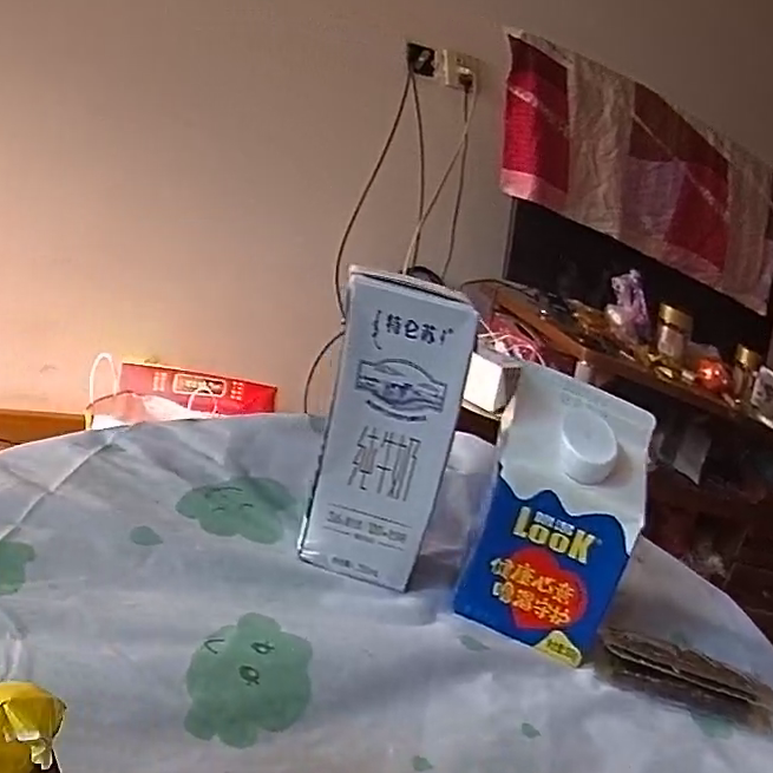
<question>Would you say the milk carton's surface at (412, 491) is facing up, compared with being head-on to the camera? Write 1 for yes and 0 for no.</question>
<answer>0</answer>
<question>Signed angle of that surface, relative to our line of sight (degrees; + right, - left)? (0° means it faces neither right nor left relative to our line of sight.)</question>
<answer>2</answer>
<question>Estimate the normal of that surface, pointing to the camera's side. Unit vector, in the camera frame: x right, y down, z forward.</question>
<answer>[0.02, 0.27, -0.96]</answer>
